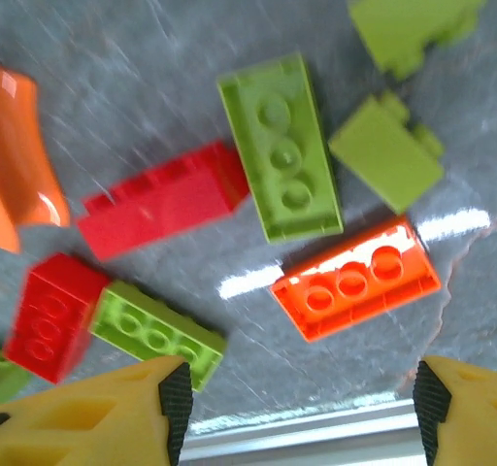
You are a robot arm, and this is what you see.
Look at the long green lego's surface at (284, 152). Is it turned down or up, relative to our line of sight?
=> down
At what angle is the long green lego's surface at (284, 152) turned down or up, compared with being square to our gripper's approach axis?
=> 2 deg up
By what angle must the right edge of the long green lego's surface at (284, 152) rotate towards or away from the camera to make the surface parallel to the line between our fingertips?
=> turn it 10 deg away from the camera
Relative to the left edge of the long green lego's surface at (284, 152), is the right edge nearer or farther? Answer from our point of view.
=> nearer
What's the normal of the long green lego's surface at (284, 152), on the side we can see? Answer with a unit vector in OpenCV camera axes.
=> x=-0.29, y=0.40, z=-0.87
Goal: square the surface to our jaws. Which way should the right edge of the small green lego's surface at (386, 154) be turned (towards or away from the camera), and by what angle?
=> turn it 10 deg away from the camera
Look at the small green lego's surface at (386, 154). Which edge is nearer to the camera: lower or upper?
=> the upper edge
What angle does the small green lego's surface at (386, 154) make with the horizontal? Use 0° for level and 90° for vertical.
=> 1 deg
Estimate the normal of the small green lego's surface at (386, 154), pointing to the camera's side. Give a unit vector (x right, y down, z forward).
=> x=-0.29, y=0.41, z=-0.86
